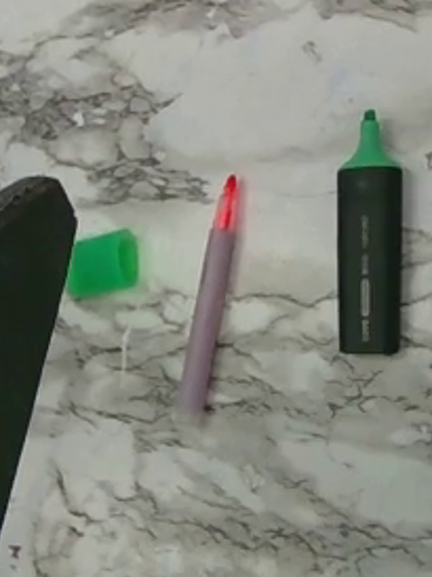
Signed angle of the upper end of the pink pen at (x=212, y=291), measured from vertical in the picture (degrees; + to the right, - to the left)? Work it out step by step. Ends: upper (x=234, y=176); lower (x=189, y=414)
Result: 11
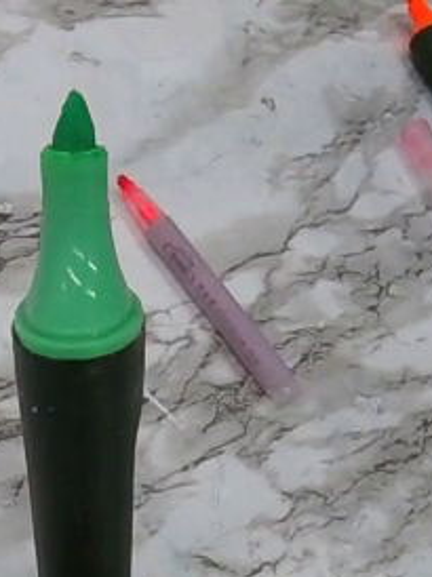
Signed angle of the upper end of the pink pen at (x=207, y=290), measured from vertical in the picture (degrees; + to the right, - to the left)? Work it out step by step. Ends: upper (x=119, y=177); lower (x=291, y=399)
Result: -38
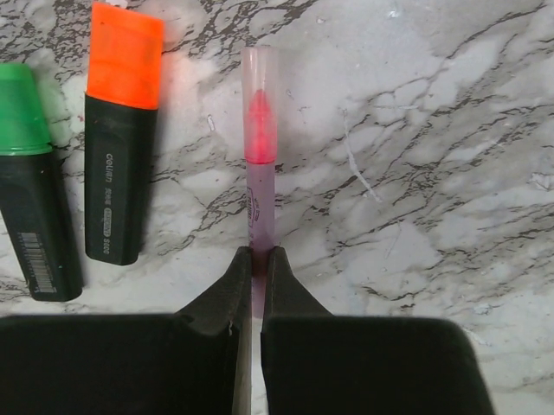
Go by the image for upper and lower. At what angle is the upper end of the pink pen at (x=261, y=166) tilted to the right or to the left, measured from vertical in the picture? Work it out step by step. Ends: upper (x=260, y=47); lower (x=262, y=276)
Result: 0°
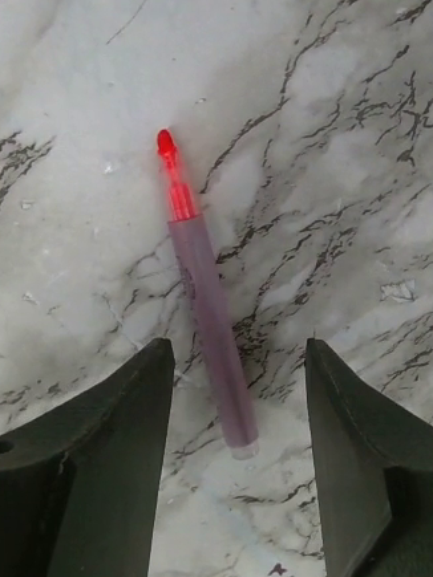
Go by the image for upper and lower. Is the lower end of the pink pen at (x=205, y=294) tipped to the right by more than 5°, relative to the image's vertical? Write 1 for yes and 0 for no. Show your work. Ends: lower (x=248, y=457); upper (x=162, y=130)
Result: 1
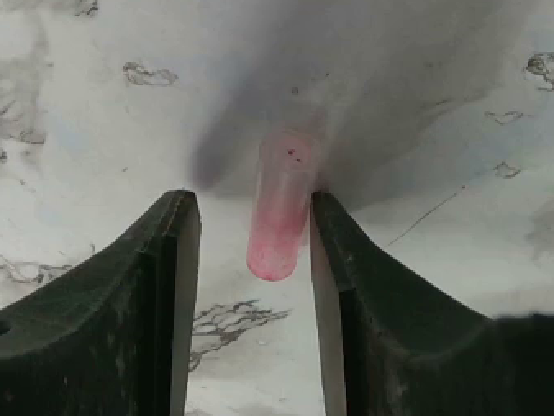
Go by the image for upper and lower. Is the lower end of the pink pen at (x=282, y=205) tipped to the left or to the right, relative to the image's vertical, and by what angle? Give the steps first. Ends: lower (x=269, y=280); upper (x=293, y=131)
Result: 9° left
